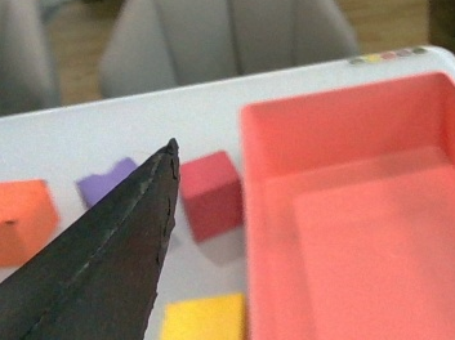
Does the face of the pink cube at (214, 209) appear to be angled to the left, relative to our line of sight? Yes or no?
no
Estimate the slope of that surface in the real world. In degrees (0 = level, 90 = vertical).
89°
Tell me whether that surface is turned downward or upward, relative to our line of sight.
down
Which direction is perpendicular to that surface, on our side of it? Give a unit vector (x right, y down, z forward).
(0.27, 0.56, -0.78)
